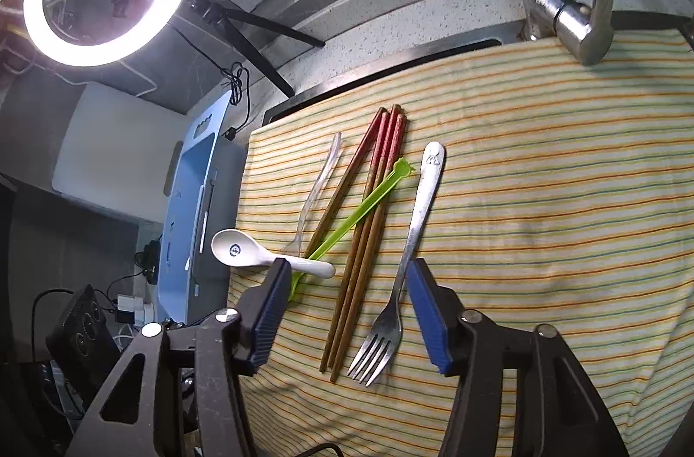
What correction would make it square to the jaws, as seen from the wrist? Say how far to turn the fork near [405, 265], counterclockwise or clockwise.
Turn it 16 deg counterclockwise.
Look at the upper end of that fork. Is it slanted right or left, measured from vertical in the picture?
Right.
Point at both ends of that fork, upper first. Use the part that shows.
[436, 141] and [364, 385]
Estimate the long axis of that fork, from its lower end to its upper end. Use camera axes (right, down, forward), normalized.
[0.27, -0.96, -0.03]
